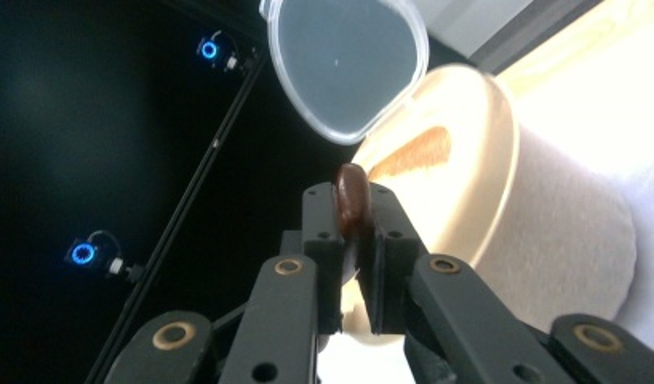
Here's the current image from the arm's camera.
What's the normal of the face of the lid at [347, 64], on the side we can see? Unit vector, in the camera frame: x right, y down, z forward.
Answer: (-0.63, 0.65, -0.43)
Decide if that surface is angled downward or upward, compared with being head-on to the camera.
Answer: down
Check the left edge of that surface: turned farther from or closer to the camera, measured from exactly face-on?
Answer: farther
